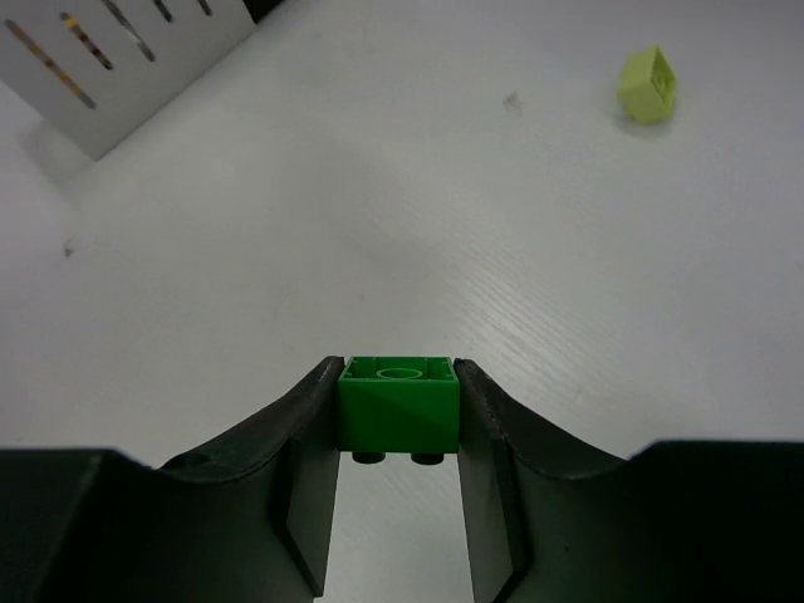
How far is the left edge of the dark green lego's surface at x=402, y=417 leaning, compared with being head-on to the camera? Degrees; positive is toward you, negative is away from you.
-2
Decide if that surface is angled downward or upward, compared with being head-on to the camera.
down
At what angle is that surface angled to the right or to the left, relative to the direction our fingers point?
3 deg left
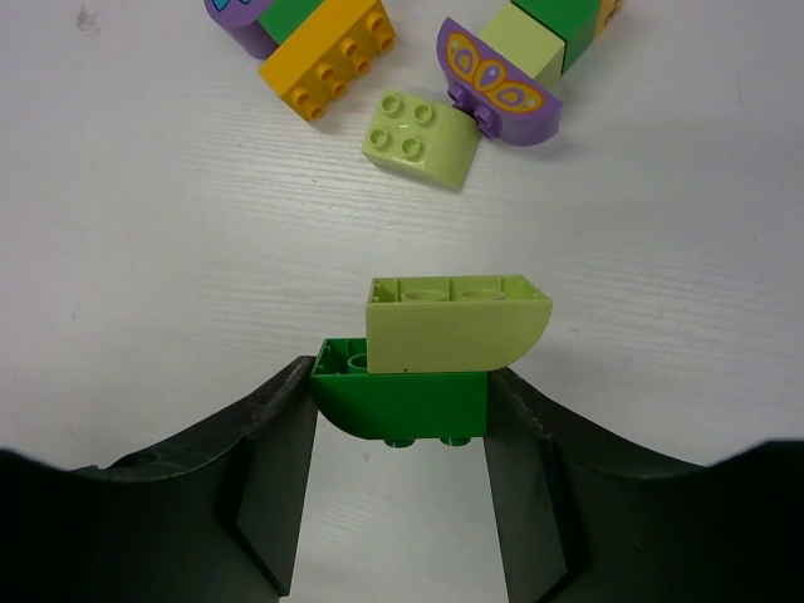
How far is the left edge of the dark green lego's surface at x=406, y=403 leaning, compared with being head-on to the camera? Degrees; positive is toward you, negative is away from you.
0
